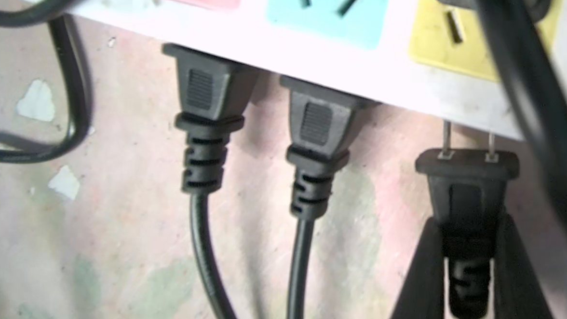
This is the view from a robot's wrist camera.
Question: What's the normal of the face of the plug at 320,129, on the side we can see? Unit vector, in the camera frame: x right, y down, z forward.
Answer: (-0.56, 0.44, -0.71)

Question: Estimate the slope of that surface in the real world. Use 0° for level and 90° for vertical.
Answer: 12 degrees

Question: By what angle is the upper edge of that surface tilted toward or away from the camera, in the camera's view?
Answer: 27 degrees toward the camera

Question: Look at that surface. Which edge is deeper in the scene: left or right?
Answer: the left edge

